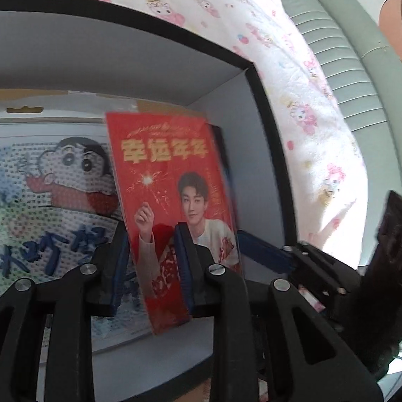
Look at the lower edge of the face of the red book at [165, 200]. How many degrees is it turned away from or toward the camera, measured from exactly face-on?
toward by 3 degrees
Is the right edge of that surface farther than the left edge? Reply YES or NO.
YES
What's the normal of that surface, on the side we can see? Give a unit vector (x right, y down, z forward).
(0.67, -0.05, -0.74)
